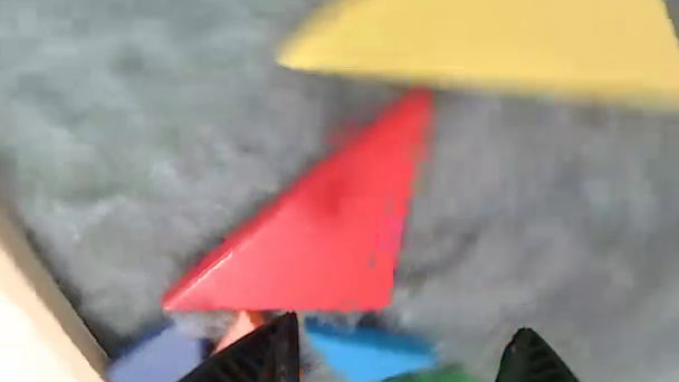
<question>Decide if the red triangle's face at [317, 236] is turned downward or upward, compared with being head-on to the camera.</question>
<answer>Down</answer>
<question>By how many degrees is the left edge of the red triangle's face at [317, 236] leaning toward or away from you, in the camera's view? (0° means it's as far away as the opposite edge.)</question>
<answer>Toward by 2°</answer>
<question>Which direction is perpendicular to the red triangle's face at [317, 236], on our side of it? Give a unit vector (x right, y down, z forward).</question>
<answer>(0.06, 0.54, -0.84)</answer>
